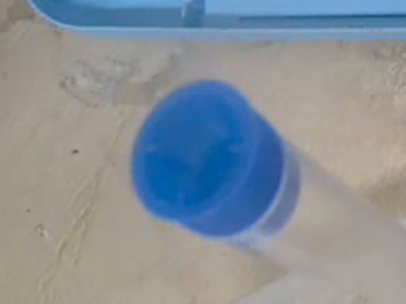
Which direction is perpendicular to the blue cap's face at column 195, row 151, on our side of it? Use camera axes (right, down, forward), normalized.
x=-0.39, y=-0.09, z=-0.92
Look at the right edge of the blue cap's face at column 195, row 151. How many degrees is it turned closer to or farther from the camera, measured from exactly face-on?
23 deg closer
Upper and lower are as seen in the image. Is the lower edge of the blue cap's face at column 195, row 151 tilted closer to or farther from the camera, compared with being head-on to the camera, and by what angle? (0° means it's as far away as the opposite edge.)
6 deg closer
